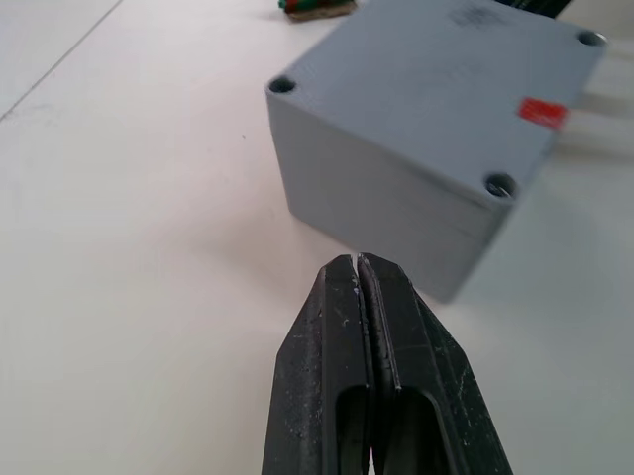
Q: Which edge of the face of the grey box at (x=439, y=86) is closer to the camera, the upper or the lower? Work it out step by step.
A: Normal (right, down, forward): [-0.04, -0.53, -0.85]
Result: the lower edge
